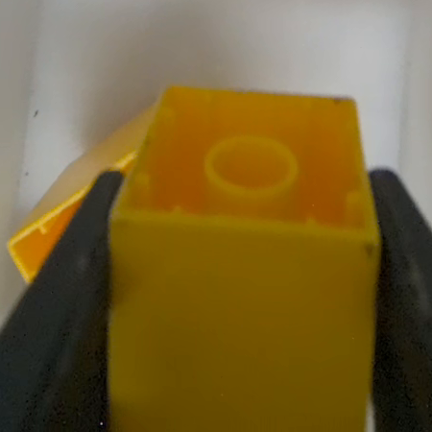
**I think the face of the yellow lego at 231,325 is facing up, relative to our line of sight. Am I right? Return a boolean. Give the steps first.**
Normal (right, down, forward): (-0.09, 0.53, -0.84)
Result: false

